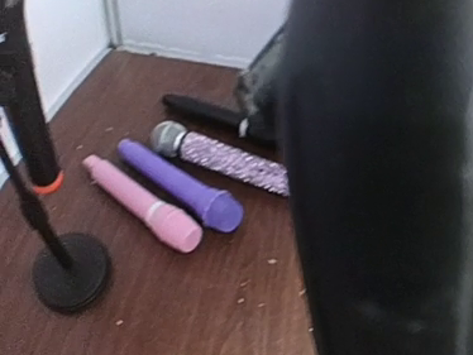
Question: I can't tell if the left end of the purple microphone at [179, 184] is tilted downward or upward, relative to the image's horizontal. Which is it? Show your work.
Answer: Ends: left [120, 143]; right [240, 223]
Result: up

